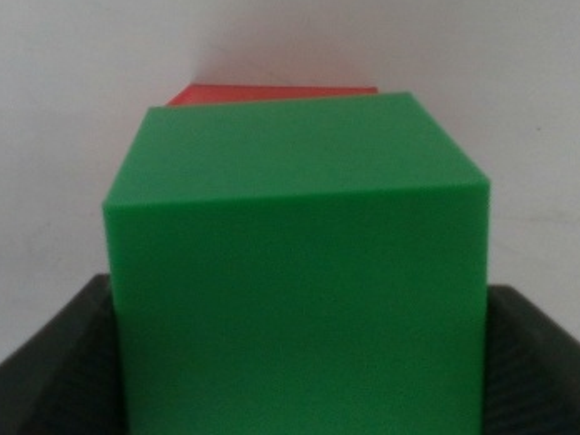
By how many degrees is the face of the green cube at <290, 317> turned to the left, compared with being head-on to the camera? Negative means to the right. -5
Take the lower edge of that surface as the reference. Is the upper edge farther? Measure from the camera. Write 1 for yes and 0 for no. 0
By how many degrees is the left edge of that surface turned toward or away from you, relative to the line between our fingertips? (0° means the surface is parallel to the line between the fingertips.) 2° toward
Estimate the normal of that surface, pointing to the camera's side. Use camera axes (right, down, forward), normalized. [0.07, 0.33, -0.94]
